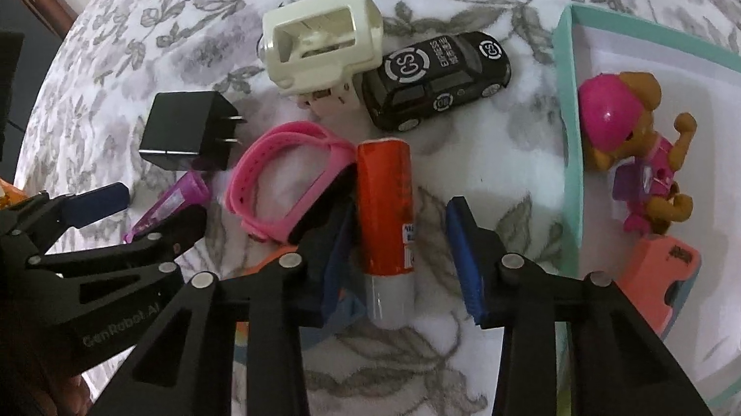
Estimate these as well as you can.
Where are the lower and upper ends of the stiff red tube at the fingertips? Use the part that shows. (395,329) and (378,138)
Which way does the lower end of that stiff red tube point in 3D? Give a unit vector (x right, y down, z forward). (0.08, 1.00, 0.05)
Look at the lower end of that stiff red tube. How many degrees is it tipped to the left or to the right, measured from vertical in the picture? right by 5°
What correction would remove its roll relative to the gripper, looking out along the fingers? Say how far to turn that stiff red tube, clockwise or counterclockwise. turn it CW by 6°
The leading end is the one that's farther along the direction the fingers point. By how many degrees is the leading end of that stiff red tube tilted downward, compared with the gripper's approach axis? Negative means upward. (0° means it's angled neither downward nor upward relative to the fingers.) -63
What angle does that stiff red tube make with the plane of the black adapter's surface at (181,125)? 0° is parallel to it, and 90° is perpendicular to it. 11°
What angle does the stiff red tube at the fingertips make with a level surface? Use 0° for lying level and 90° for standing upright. 11°
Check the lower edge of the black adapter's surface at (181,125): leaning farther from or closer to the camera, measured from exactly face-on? closer
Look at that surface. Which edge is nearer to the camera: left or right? right
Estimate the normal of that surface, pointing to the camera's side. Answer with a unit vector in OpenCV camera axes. (-0.11, -0.13, -0.99)
